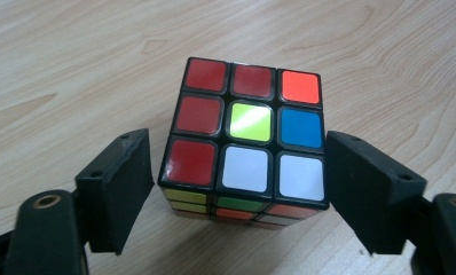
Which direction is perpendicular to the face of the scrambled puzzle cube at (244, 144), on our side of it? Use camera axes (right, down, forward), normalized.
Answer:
x=0.10, y=-0.39, z=-0.91
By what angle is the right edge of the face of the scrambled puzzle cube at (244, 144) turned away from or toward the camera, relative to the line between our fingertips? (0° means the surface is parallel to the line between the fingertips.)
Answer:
away from the camera by 3 deg
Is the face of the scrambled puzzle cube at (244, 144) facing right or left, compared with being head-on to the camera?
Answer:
right
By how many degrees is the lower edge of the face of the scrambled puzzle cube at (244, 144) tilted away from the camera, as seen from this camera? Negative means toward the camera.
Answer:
-22
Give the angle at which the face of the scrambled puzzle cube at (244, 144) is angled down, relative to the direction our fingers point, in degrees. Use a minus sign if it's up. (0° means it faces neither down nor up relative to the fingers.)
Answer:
-41
